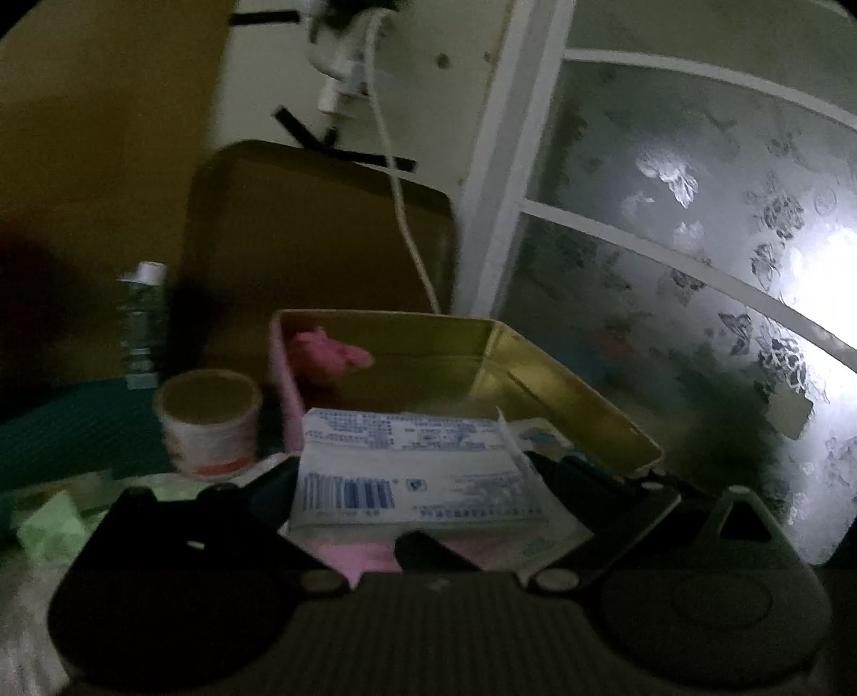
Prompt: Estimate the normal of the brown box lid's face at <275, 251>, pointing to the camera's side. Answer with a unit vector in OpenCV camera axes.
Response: (0.51, 0.37, -0.78)

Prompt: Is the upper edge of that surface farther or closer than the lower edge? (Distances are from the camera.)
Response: closer

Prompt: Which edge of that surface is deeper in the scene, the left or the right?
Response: the right edge

